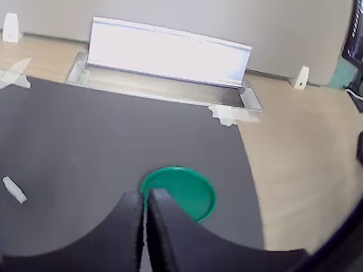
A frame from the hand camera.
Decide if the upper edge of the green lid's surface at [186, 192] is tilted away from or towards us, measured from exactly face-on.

away

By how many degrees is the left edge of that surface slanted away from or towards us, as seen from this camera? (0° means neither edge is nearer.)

18° towards

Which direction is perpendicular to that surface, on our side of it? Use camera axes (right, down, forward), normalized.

x=0.25, y=-0.67, z=-0.70

